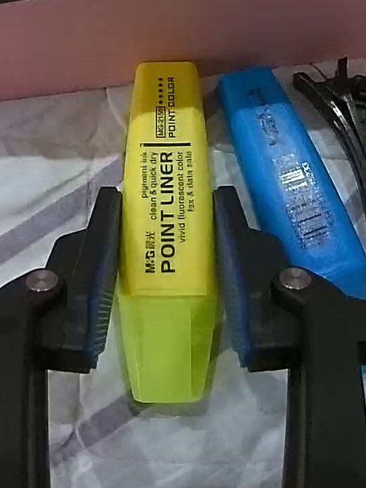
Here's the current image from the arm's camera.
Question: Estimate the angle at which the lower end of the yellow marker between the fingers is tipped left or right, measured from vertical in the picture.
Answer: 1 deg right

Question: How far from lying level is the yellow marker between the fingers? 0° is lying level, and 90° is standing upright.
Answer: 0 deg

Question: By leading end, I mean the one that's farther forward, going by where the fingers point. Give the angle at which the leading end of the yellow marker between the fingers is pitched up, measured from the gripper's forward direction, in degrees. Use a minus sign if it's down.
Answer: 43

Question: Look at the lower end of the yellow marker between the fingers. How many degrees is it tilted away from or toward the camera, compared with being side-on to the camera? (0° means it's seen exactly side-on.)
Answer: 14 deg toward

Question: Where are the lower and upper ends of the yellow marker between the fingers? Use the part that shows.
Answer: (169, 405) and (164, 61)

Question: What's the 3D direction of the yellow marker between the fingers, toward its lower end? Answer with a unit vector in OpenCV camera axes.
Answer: (0.03, 0.98, -0.19)

